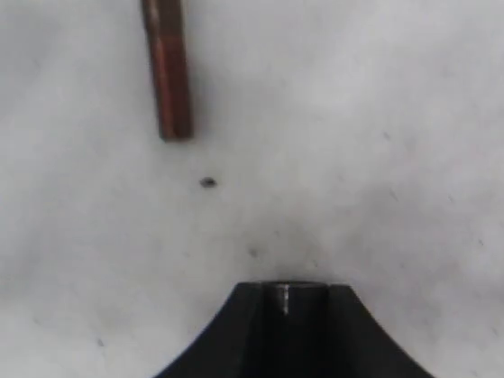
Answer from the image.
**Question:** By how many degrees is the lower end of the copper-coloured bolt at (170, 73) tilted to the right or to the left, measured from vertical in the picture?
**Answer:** 7° to the right.

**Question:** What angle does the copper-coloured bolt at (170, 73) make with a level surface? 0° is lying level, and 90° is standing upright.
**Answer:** 0°.

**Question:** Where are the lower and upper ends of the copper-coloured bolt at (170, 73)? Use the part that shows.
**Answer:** (179, 140) and (161, 0)

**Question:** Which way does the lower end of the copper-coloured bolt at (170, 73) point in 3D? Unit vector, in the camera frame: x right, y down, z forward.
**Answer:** [0.09, 0.98, 0.18]

